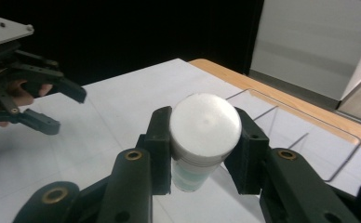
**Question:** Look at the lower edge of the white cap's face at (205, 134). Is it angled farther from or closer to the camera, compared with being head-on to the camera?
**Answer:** closer

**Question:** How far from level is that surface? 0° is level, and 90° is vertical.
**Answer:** 28°

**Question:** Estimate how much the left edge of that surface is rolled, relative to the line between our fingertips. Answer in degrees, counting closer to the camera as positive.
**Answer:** -2

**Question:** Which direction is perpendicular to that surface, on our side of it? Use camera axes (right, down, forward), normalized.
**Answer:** x=-0.03, y=-0.45, z=-0.89

